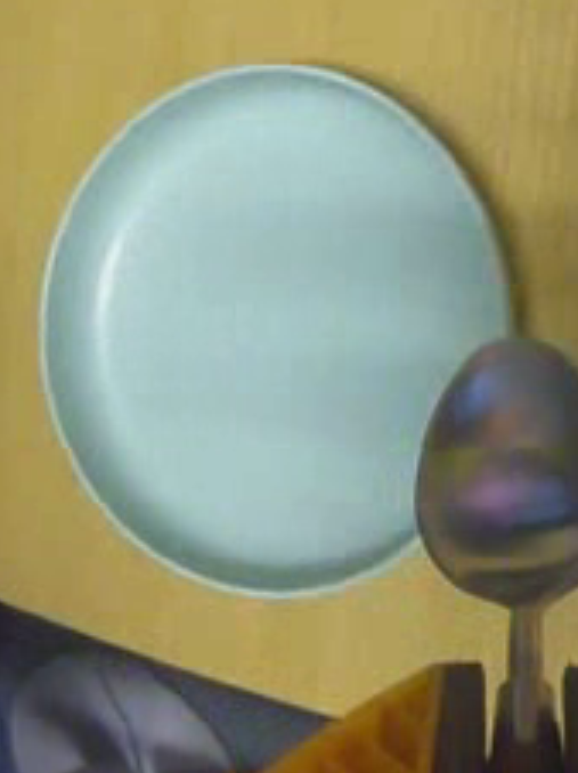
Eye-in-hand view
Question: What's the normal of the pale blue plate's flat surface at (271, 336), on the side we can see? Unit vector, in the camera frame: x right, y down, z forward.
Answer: (-0.52, 0.05, -0.85)

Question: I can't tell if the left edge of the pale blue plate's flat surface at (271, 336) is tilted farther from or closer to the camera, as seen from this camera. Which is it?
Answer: farther from the camera

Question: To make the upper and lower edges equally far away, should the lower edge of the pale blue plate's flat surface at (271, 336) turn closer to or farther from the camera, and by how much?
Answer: 0 deg

